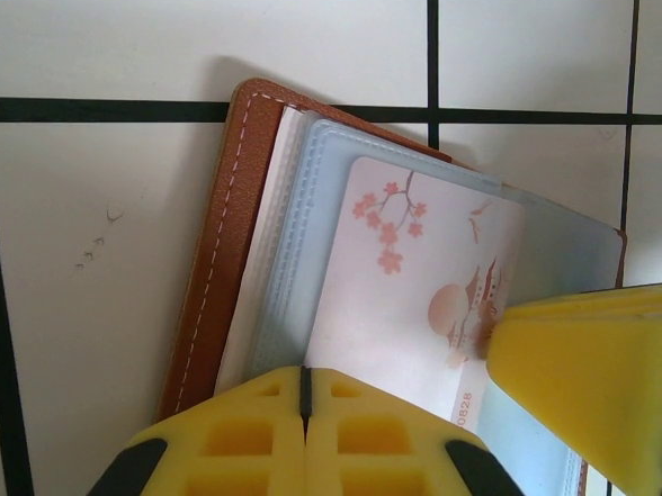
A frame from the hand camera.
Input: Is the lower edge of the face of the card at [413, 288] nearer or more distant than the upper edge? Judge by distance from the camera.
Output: more distant
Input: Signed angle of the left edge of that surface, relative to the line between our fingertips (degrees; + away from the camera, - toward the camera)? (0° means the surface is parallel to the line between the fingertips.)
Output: -27
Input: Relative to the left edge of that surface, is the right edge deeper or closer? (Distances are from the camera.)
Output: deeper
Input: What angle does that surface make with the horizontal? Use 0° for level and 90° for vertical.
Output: 3 deg
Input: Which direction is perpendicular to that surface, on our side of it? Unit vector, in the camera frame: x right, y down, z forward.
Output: (0.51, 0.15, -0.85)
